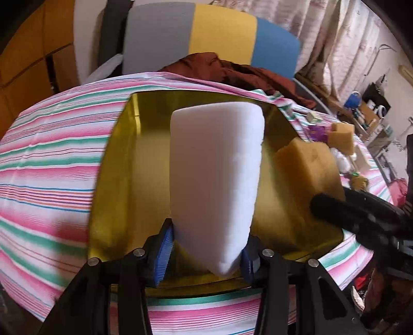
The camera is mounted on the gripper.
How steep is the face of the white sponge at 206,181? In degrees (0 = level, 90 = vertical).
71°
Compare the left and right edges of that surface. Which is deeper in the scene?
left
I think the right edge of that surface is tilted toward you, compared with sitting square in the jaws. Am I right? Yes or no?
yes
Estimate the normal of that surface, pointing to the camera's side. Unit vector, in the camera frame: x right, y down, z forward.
(-0.77, 0.06, -0.63)
